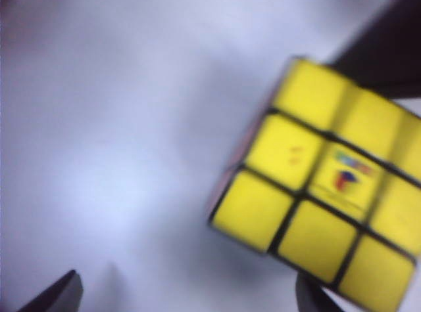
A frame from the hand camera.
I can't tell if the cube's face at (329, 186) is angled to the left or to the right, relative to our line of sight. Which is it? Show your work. Normal (right, down, forward): [0.08, -0.21, -0.98]
Result: To the right
